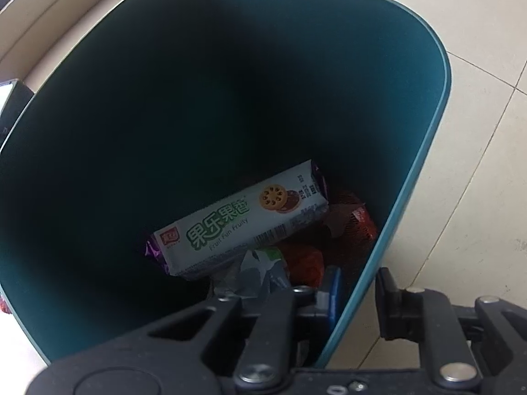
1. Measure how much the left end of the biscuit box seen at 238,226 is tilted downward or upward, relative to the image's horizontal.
Down by 26°
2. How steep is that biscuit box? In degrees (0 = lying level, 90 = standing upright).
7°
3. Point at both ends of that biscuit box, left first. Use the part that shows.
153,268 and 325,185
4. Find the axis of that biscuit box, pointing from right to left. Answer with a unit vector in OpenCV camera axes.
[-0.90, 0.42, -0.08]
